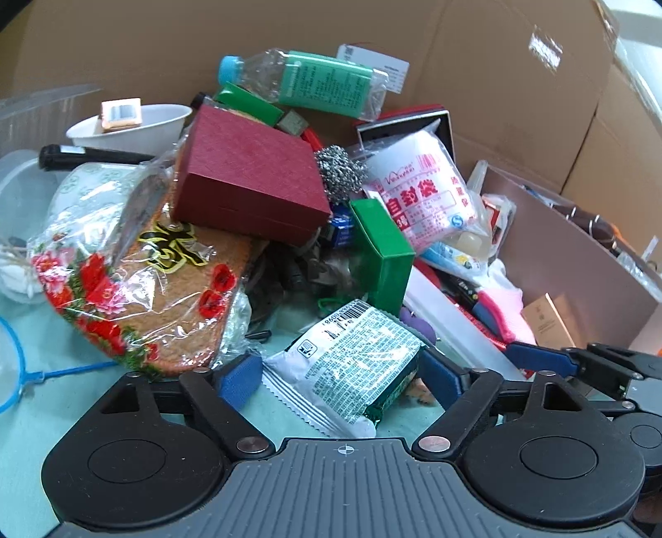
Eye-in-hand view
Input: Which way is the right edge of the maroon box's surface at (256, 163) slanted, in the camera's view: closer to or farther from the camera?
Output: Farther.
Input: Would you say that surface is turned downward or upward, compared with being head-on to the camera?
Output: Up.
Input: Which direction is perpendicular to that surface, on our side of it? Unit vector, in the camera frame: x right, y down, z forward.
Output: (0.59, -0.50, -0.63)
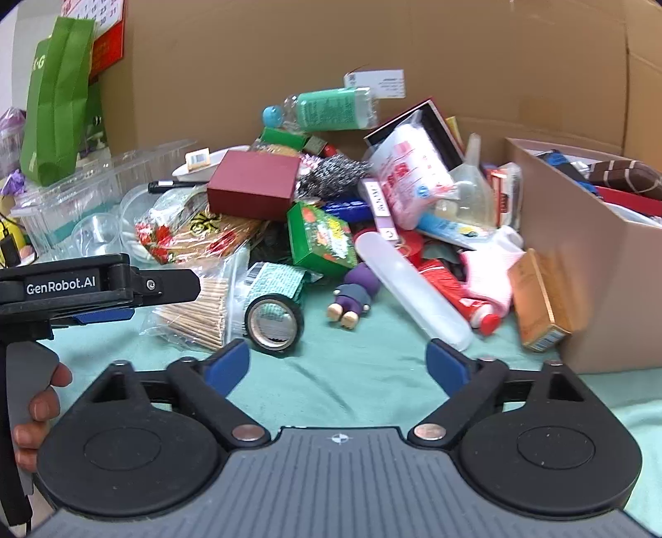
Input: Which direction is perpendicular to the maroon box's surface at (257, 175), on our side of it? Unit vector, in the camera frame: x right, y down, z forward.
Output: (0.17, -0.57, -0.81)
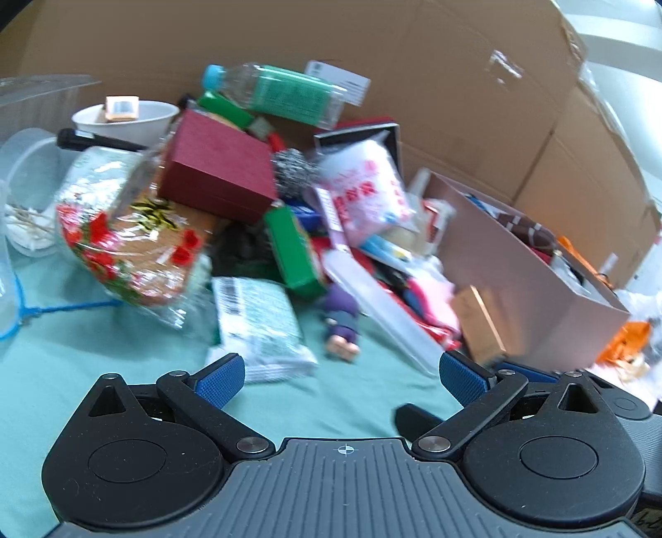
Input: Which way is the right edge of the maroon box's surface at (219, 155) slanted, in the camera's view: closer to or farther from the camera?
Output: Farther.
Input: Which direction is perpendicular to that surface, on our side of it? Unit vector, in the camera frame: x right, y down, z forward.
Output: (0.68, -0.47, -0.56)
